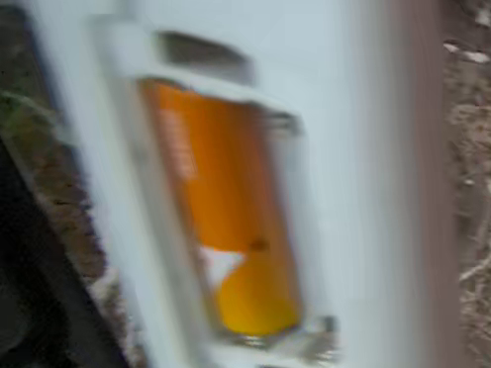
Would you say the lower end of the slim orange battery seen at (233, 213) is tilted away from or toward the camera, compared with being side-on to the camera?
away from the camera
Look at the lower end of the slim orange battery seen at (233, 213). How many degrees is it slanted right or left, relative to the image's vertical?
16 degrees right
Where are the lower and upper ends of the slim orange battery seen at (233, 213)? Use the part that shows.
(269, 336) and (193, 80)
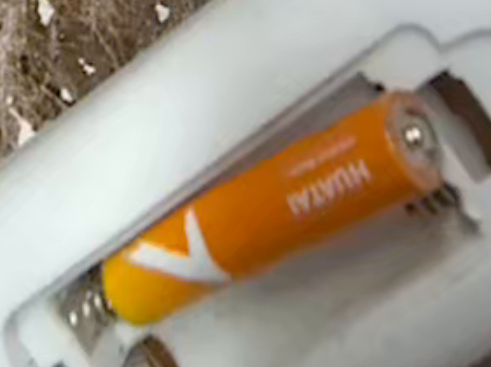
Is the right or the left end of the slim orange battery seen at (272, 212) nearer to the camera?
the right end
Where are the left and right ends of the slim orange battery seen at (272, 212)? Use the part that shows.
(107, 303) and (433, 124)
